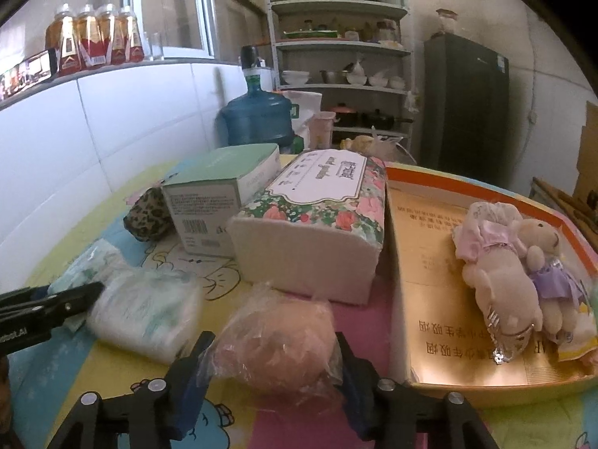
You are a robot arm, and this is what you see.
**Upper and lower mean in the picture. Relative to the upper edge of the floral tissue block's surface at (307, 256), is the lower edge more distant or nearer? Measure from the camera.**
more distant

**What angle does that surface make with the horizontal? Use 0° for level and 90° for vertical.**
89 degrees

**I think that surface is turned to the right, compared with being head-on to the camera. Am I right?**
no

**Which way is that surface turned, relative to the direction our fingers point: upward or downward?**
down

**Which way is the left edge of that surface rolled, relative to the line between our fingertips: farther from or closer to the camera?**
farther

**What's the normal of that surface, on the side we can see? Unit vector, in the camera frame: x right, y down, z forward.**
x=-0.30, y=0.53, z=-0.79

